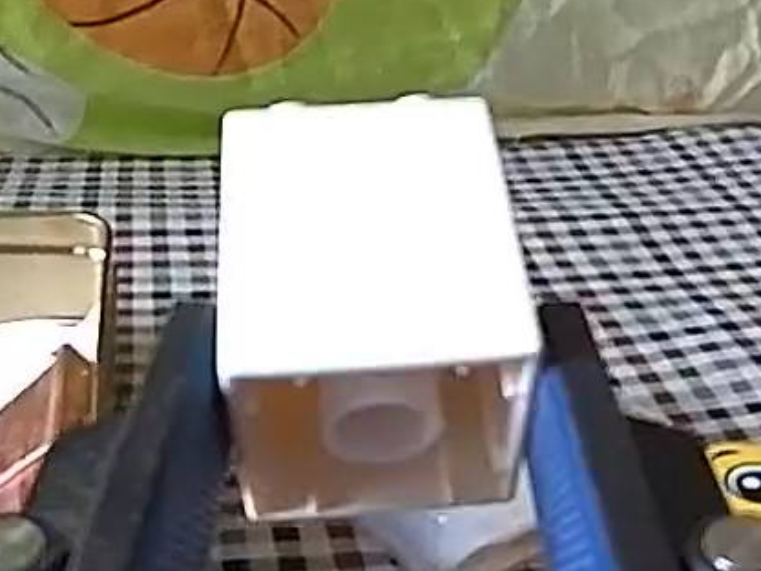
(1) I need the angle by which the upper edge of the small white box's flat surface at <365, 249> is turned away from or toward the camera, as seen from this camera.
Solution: 40 degrees away
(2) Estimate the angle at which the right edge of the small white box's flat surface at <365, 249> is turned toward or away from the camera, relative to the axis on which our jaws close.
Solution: 2 degrees toward
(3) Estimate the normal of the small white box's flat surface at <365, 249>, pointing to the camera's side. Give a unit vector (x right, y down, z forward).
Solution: x=-0.02, y=-0.62, z=-0.78
